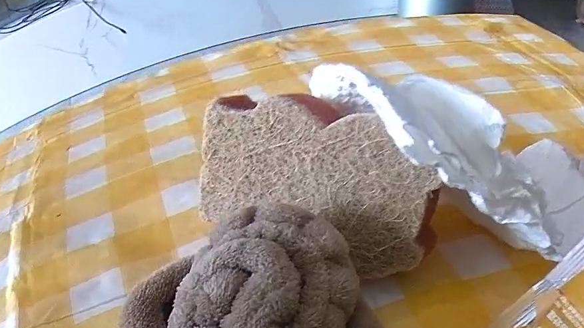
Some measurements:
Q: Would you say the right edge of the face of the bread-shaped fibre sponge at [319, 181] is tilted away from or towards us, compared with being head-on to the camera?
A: towards us
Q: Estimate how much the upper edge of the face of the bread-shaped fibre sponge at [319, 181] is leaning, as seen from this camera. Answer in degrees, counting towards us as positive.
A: 12
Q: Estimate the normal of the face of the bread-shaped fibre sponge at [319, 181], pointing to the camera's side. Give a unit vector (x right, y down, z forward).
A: [-0.47, 0.17, -0.87]
